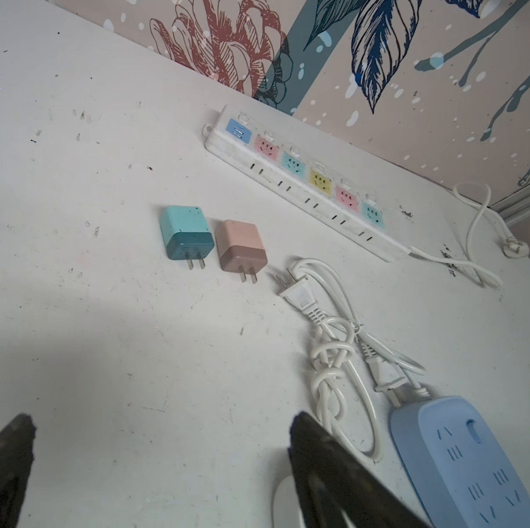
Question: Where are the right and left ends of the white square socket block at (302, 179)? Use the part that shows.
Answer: (412, 250) and (209, 120)

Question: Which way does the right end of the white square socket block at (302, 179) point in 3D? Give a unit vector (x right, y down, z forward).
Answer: x=0.80, y=0.49, z=0.34

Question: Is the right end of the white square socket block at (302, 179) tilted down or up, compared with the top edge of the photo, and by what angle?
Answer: 33° down.

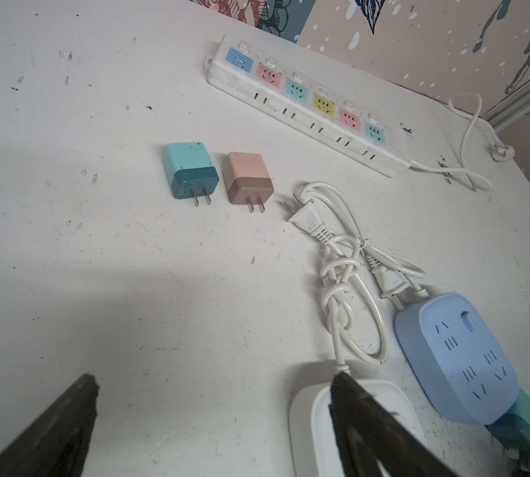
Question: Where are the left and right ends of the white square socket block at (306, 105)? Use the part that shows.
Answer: (208, 51) and (412, 162)

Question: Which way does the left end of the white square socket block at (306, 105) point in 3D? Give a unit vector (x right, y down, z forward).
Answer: x=-0.87, y=-0.36, z=-0.33

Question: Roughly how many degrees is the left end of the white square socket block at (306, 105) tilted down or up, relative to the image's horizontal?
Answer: 28° up.

